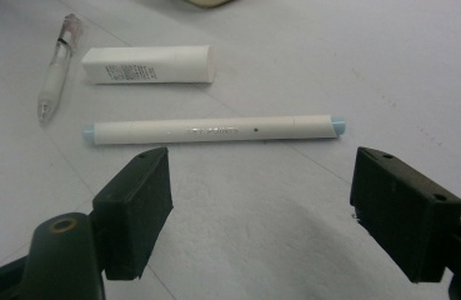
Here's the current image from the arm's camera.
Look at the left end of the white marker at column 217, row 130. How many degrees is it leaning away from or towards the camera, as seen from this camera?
7 degrees away from the camera

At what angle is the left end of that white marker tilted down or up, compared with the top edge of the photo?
2 degrees down

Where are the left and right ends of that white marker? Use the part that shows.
column 83, row 134 and column 344, row 126

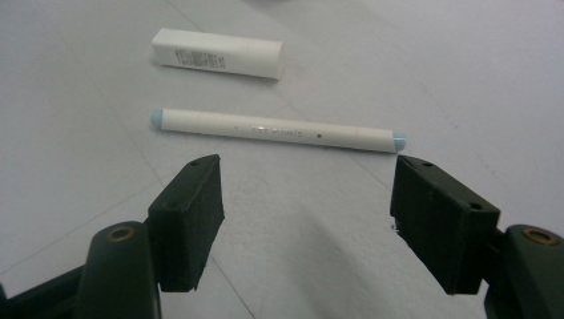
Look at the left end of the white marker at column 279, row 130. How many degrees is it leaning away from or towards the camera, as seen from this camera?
3 degrees away from the camera

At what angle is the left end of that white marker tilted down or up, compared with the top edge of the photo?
5 degrees up

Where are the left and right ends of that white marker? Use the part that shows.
column 151, row 118 and column 405, row 142

